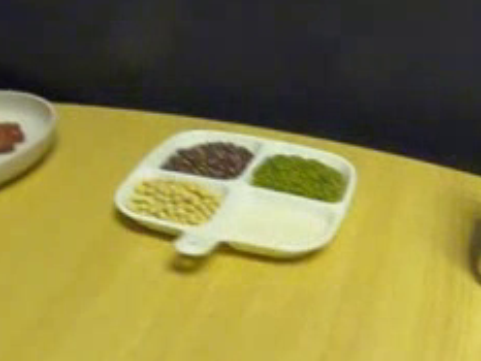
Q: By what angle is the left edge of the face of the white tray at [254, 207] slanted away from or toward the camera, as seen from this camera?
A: 6° toward
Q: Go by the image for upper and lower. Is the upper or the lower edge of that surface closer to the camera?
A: lower
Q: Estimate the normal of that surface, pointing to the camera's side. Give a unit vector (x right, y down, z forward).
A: (0.04, -0.85, -0.52)
